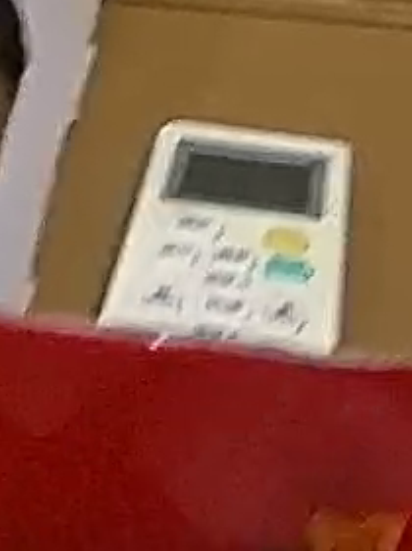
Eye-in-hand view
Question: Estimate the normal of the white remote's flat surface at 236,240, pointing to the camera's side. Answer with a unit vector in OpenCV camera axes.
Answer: (0.08, -0.83, -0.55)

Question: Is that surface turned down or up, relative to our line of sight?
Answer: Up

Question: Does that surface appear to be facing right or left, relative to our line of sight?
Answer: Right

